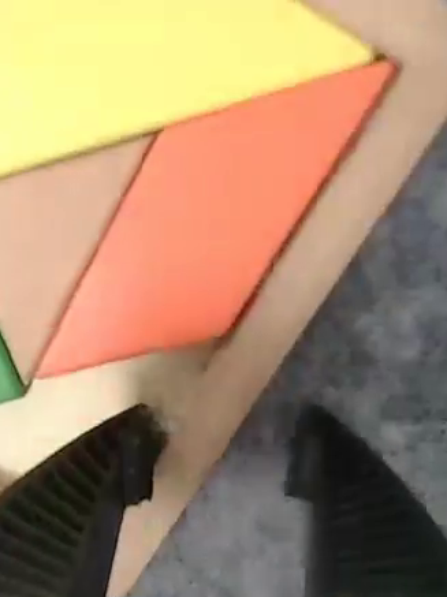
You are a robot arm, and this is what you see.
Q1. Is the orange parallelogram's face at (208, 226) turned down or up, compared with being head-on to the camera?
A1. down

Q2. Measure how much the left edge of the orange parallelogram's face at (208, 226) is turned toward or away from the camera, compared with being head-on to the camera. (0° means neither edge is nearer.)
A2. toward the camera by 2°

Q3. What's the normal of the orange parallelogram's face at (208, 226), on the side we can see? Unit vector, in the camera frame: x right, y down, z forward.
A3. (0.06, 0.34, -0.94)

